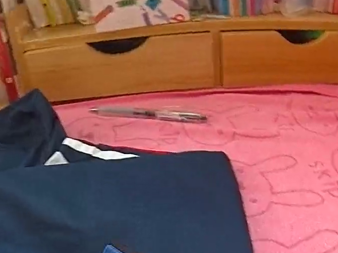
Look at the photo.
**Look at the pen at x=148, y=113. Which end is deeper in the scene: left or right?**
left

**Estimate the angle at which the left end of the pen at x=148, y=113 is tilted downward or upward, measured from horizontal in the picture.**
up by 5 deg

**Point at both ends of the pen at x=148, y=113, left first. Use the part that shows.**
x=89, y=109 and x=207, y=119

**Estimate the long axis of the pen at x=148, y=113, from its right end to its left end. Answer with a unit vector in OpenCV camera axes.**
(-0.98, -0.08, 0.18)

